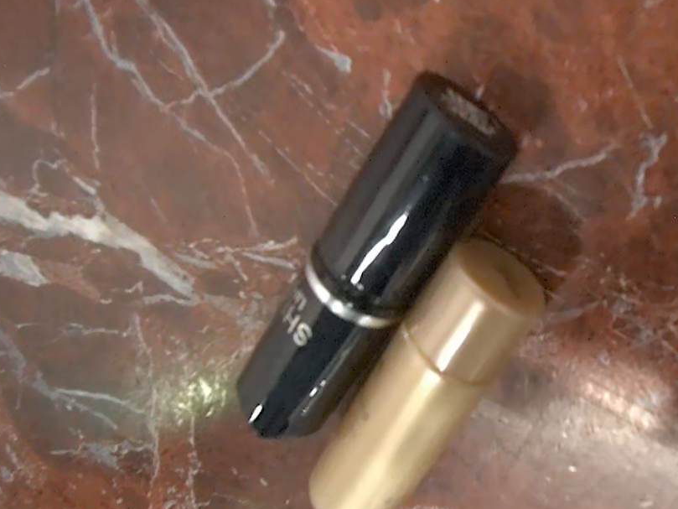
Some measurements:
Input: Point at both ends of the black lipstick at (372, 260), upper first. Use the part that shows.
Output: (474, 100) and (261, 435)
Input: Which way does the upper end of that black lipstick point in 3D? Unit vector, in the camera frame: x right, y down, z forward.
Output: [0.44, -0.72, -0.53]
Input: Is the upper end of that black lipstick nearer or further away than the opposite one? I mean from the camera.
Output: nearer
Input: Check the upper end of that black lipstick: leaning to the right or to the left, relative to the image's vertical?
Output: right
